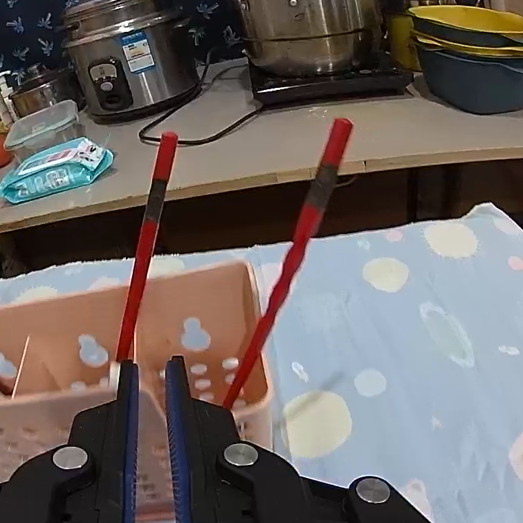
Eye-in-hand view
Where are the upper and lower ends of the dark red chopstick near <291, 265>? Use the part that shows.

<345, 118> and <225, 407>

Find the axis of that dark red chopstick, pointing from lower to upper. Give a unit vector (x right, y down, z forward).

x=0.35, y=-0.88, z=-0.31

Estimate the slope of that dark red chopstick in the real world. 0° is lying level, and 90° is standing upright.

56°

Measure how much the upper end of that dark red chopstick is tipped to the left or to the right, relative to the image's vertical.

23° right

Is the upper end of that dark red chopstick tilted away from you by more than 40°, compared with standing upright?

no

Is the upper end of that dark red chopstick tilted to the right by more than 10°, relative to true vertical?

yes

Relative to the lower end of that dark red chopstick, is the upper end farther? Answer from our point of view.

no

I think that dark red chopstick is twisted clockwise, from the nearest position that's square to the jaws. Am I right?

yes

